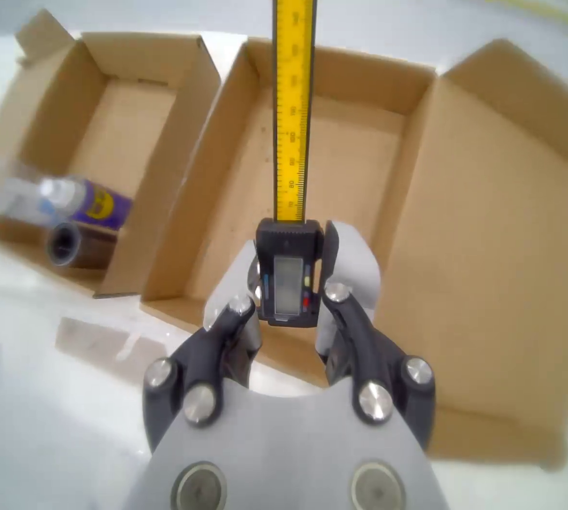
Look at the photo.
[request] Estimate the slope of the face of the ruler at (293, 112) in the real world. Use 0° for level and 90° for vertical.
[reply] 36°
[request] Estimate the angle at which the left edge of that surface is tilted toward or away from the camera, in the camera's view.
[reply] away from the camera by 3°
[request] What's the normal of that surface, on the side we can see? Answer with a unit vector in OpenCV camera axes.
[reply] [-0.09, 0.50, -0.86]
